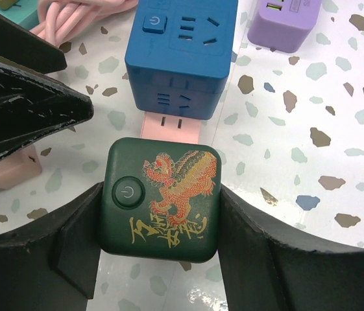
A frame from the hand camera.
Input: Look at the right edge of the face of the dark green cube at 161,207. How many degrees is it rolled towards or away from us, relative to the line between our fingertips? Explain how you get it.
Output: Normal (right, down, forward): (0.07, -0.27, -0.96)
Line between the fingertips: (1.00, 0.00, 0.08)
Result: 1 degree towards.
